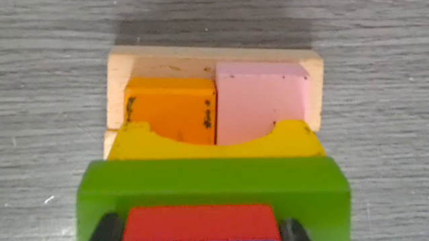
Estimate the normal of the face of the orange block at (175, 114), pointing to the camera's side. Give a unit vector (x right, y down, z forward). (0.06, 0.26, -0.96)
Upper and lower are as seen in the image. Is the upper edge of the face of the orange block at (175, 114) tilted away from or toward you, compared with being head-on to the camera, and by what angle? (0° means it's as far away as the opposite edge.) 14 degrees toward
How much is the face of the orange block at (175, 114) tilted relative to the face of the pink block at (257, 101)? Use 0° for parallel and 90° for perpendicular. 2 degrees
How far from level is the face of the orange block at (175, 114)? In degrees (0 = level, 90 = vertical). 6 degrees
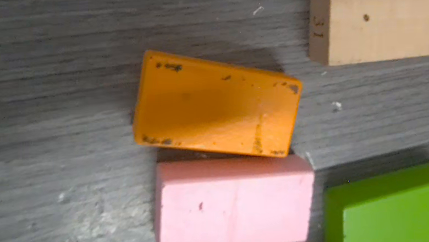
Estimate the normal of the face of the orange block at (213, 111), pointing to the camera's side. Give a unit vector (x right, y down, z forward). (0.29, 0.34, -0.90)
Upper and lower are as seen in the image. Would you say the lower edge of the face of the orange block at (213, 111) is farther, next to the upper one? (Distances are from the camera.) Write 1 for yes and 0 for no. 1
